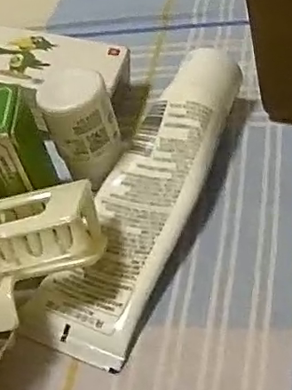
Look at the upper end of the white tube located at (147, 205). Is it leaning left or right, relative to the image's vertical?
right
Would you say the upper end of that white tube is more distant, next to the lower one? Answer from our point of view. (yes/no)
yes
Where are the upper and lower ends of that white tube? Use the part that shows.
(218, 50) and (76, 361)
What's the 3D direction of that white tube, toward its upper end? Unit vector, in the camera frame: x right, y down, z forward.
x=0.39, y=-0.84, z=0.37
